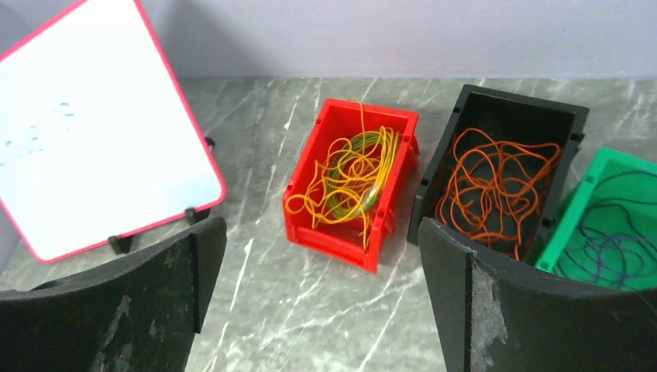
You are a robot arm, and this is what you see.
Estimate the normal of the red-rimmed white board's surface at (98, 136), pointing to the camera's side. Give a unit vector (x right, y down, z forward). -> x=-0.24, y=0.31, z=-0.92
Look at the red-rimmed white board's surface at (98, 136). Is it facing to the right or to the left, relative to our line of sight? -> To the left.
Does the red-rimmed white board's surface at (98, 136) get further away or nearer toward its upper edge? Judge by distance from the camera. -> Nearer.
